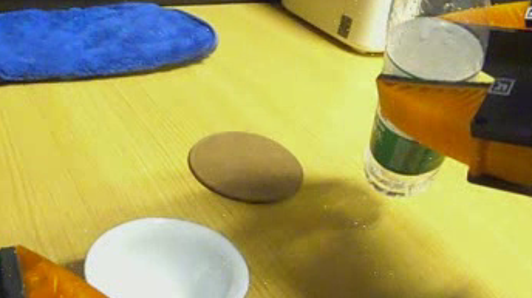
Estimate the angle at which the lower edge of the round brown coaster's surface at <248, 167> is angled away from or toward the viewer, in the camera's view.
54° toward the viewer
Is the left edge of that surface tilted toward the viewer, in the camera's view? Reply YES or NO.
YES
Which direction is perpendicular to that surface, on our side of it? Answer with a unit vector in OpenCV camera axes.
x=0.25, y=-0.81, z=-0.53
